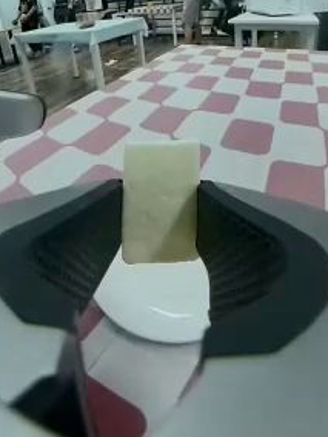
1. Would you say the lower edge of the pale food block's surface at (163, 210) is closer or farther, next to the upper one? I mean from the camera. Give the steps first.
Normal (right, down, forward): [0.04, 0.33, -0.94]
Result: farther
